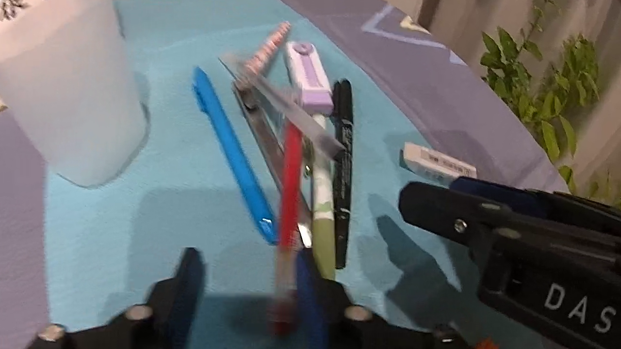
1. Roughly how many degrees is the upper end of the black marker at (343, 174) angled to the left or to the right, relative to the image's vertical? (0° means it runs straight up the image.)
1 deg to the right.
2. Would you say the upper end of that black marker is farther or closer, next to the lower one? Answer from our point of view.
Farther.
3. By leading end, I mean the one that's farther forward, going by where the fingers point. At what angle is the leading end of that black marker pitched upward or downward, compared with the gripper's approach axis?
43 deg upward.
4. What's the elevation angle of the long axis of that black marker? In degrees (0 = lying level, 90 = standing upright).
1 deg.
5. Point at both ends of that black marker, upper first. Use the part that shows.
(342, 79) and (338, 268)
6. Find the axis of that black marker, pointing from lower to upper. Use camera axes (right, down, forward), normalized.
[0.08, -0.82, 0.57]
